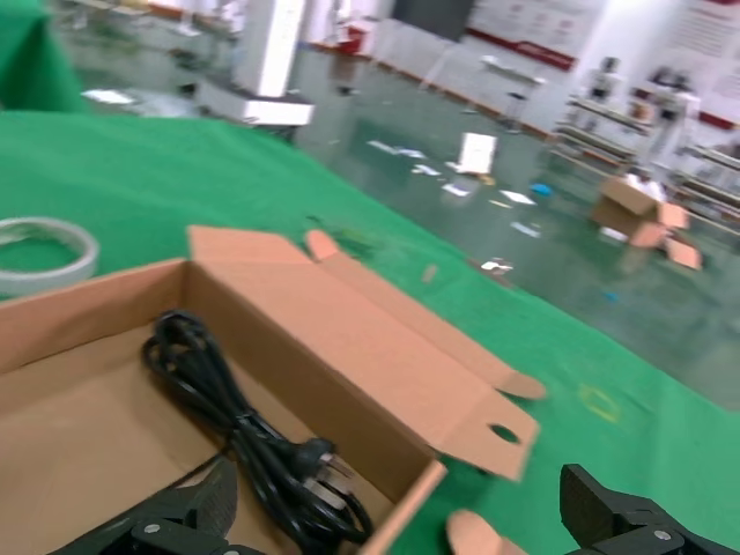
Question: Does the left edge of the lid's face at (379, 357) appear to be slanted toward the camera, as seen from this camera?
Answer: Yep

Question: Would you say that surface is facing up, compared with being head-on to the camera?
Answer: Yep

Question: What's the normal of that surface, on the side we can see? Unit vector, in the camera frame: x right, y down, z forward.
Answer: [0.47, -0.85, -0.23]

